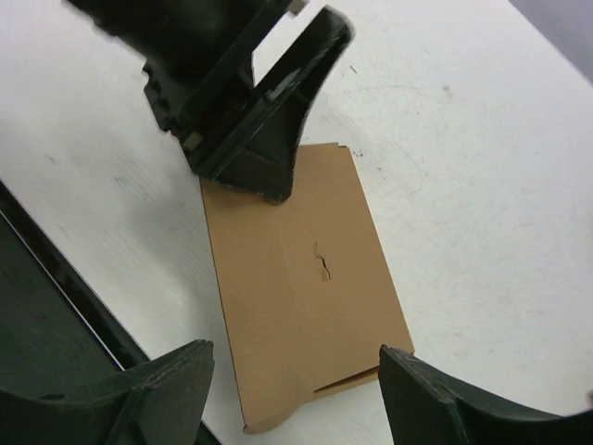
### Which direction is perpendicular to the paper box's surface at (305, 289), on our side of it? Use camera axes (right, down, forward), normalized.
[0.42, -0.35, -0.84]

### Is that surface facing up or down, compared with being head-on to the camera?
up

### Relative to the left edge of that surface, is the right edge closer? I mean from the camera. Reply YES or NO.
NO

